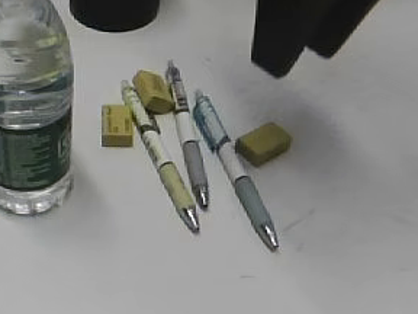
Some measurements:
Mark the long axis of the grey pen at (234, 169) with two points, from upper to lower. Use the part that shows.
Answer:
(193, 92) and (277, 249)
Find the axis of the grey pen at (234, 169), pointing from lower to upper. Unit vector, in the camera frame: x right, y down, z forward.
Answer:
(-0.35, -0.70, 0.62)
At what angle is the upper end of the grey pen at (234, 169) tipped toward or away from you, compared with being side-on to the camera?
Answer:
Away by 37°
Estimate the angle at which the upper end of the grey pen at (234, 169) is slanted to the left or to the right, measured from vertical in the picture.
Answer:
Left by 28°
